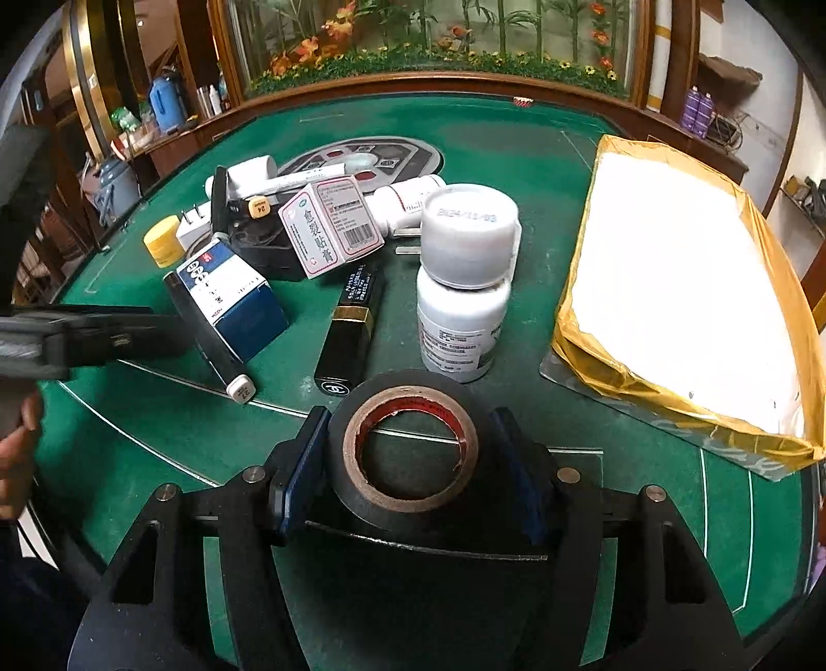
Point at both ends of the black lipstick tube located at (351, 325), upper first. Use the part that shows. (371, 255) and (333, 396)
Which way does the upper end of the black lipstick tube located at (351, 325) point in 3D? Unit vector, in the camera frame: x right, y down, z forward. (0.11, -0.82, 0.56)
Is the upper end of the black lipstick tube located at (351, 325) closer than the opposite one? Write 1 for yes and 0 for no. 0
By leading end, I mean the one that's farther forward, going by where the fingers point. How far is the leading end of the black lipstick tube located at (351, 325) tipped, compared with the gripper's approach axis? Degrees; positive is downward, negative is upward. -42
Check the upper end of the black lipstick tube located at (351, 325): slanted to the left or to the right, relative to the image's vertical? to the right
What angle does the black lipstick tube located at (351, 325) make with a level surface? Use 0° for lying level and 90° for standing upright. 2 deg
